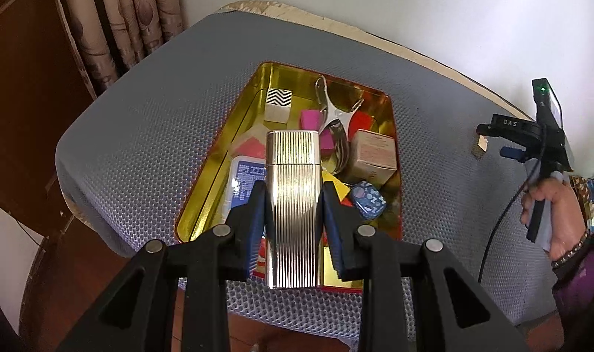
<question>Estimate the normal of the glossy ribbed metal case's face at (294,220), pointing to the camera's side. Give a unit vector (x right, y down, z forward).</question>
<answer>[0.07, -0.16, -0.98]</answer>
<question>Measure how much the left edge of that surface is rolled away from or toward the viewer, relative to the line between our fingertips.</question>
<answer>Toward the viewer by 2°</answer>
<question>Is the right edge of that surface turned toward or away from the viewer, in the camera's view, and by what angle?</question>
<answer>Away from the viewer by 3°</answer>
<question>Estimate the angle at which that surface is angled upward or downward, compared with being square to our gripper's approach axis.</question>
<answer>Upward by 38°</answer>
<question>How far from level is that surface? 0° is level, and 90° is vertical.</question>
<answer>18°</answer>
